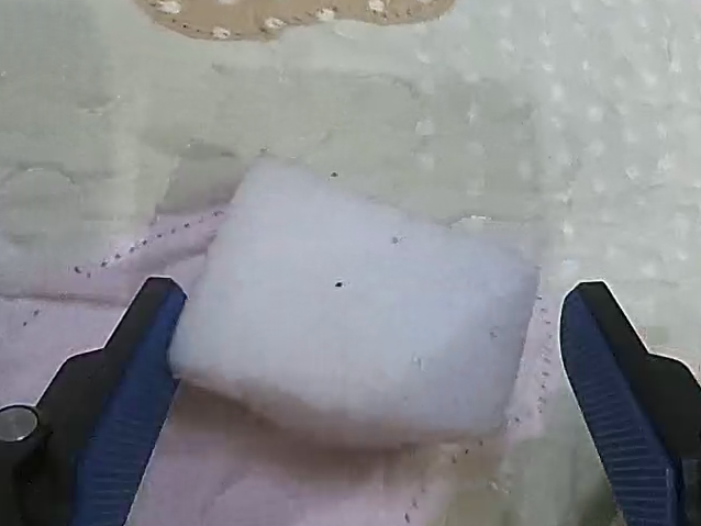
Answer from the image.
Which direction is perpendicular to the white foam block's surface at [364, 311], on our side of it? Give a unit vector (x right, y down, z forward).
[0.23, -0.29, -0.93]

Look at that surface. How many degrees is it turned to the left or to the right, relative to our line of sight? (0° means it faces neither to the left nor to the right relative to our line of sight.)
To the right by 15 degrees.

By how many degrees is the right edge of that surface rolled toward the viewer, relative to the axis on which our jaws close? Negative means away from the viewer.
-15

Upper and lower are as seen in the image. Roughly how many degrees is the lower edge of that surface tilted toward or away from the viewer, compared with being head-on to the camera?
Toward the viewer by 13 degrees.

